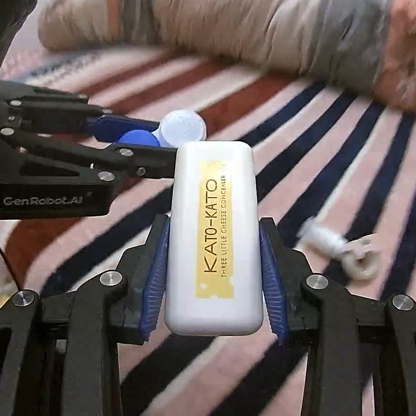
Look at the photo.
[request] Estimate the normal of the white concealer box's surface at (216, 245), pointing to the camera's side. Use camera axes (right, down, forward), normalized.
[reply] [0.02, -0.43, -0.90]
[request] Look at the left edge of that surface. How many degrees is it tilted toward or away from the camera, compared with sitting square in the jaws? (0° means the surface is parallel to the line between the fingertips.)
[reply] 1° toward
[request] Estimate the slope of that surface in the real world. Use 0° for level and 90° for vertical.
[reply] 16°
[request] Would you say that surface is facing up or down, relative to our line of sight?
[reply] Up
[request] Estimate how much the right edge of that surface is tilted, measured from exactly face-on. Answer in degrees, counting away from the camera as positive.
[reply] 3
